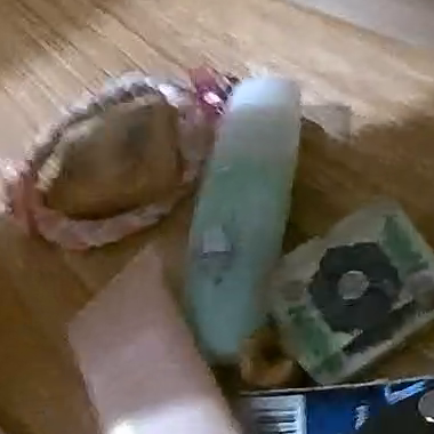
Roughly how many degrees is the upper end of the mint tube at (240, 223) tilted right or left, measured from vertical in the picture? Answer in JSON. {"direction": "right", "degrees": 8}
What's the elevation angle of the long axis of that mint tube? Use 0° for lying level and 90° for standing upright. 1°.
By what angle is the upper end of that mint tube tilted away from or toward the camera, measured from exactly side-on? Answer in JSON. {"direction": "away", "degrees": 28}
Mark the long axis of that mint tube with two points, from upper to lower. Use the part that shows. (267, 73) and (225, 374)
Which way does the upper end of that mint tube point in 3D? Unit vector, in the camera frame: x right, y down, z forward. [0.17, -0.88, 0.45]
